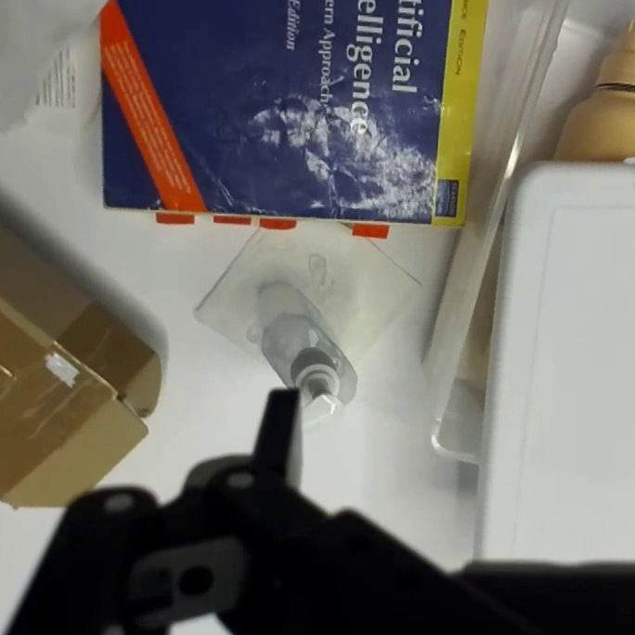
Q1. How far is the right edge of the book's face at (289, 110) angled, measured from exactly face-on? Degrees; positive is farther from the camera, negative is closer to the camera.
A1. 6

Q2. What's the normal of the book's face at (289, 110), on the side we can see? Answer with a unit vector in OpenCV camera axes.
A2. x=0.15, y=0.23, z=-0.96

